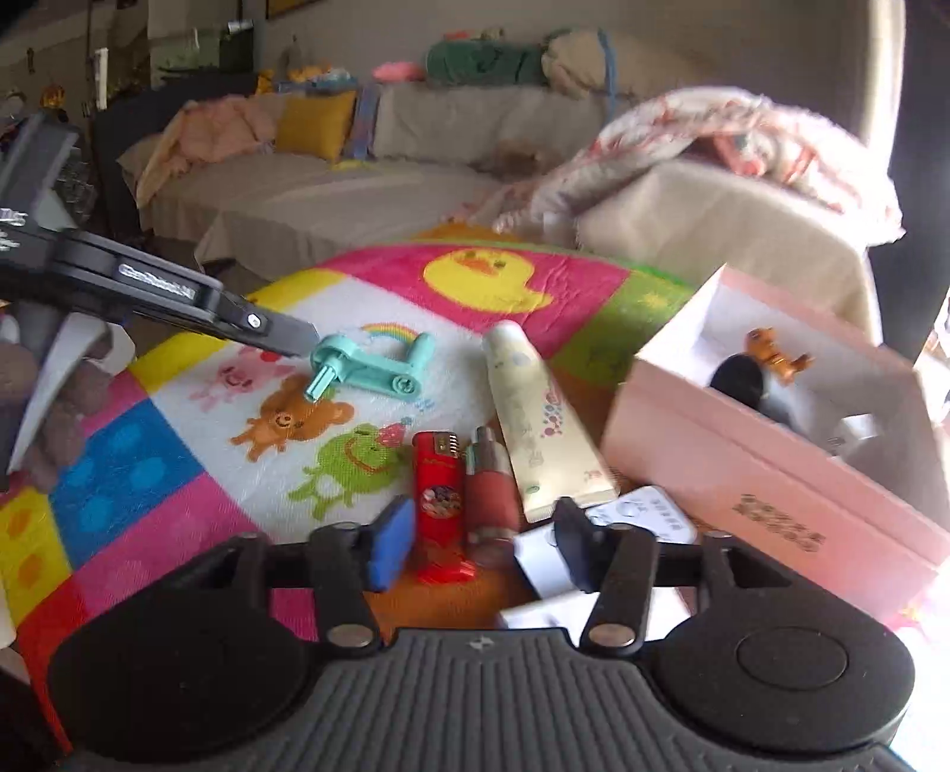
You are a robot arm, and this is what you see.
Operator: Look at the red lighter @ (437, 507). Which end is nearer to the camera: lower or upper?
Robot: lower
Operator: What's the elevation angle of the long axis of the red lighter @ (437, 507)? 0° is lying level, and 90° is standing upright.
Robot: 7°
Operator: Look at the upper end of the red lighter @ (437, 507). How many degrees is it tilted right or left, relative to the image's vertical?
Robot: left by 2°
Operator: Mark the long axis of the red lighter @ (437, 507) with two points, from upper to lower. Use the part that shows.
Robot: (435, 431) and (440, 583)
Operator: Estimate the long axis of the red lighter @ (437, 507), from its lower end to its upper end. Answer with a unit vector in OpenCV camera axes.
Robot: [-0.07, -0.71, 0.70]
